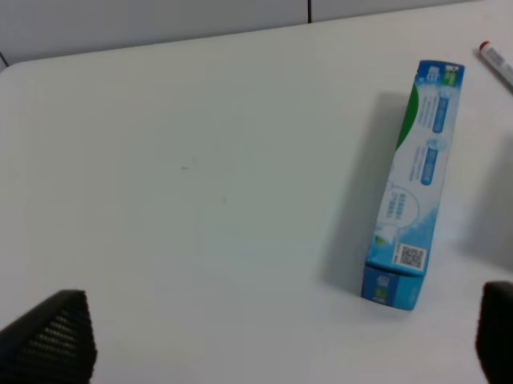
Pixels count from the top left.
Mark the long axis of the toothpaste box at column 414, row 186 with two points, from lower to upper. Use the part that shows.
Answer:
column 388, row 306 and column 442, row 61
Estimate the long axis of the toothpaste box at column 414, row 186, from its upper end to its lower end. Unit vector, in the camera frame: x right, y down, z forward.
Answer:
(-0.35, 0.74, -0.57)
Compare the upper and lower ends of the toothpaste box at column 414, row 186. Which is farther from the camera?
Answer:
upper
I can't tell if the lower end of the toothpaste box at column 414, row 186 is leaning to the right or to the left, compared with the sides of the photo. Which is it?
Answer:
left
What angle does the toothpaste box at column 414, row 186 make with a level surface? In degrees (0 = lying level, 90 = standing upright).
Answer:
1 degree
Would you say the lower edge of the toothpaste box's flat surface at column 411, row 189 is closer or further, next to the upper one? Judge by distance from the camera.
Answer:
closer
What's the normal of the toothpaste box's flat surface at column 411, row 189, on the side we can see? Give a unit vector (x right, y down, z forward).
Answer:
(-0.08, -0.63, -0.77)
